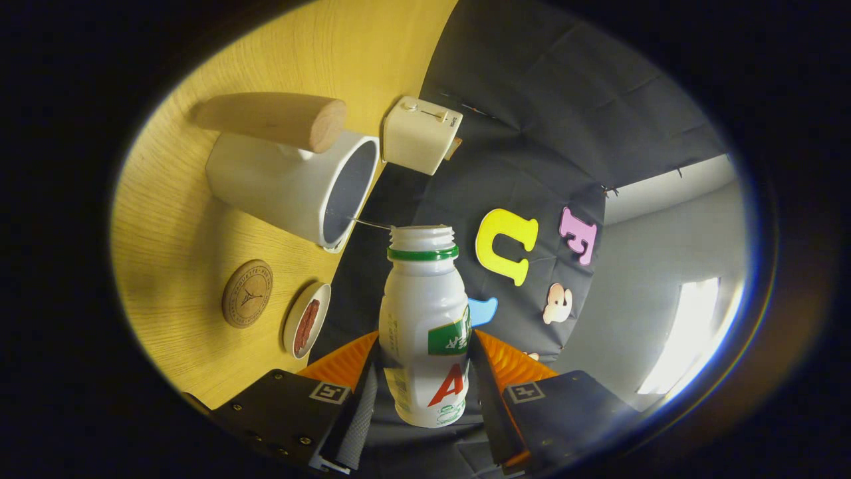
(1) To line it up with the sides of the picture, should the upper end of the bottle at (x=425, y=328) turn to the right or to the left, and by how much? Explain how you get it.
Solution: Ends: upper (x=421, y=226); lower (x=431, y=427)
Result: turn it 3° to the right
